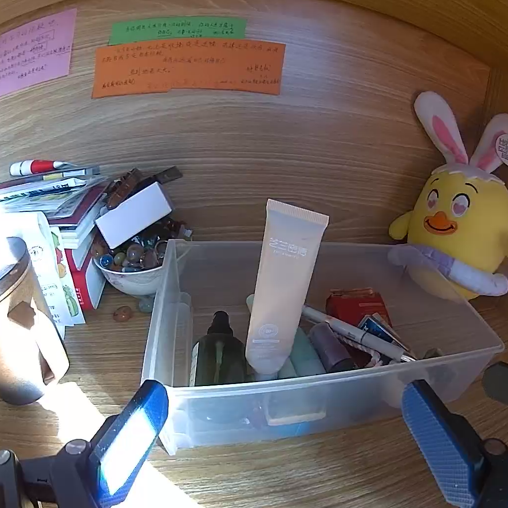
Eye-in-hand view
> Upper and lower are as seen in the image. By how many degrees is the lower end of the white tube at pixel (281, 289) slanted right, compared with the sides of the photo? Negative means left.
-13
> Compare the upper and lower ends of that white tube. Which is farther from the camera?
the lower end
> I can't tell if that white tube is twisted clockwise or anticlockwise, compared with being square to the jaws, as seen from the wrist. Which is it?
clockwise
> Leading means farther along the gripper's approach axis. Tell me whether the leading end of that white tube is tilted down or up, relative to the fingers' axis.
down
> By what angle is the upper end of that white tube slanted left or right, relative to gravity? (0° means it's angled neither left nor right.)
4 deg right
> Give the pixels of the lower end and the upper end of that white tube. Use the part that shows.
(262, 374) and (300, 205)
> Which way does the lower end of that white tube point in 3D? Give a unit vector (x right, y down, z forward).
[-0.14, 0.87, 0.47]
